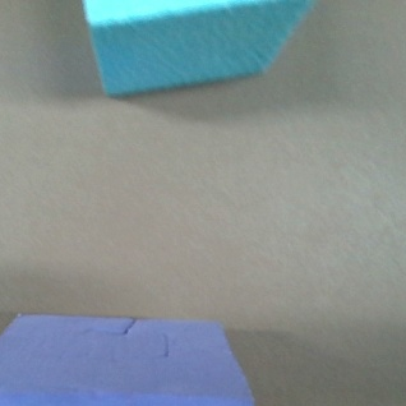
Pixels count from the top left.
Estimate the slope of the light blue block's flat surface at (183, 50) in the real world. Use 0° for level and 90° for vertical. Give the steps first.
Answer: Normal (right, down, forward): [0.14, 0.98, -0.11]
Up: [0.10, -0.11, -0.99]
Result: 89°
